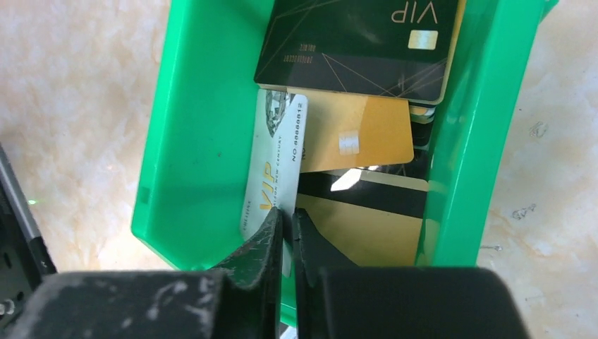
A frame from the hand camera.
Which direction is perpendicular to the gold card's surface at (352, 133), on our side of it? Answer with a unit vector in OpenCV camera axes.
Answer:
x=-0.32, y=-0.07, z=-0.95
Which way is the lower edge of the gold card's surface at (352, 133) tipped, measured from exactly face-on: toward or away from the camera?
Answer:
toward
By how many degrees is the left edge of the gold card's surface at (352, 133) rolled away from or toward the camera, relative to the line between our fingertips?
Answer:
19 deg away
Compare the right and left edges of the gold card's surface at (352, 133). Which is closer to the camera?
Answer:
right
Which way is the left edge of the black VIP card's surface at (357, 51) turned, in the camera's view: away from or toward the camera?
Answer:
away
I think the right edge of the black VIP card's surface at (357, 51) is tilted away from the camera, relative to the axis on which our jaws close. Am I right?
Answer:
no
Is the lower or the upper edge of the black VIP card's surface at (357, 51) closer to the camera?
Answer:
lower
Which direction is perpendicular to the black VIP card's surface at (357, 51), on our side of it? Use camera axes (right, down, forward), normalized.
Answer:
x=-0.32, y=-0.10, z=-0.94
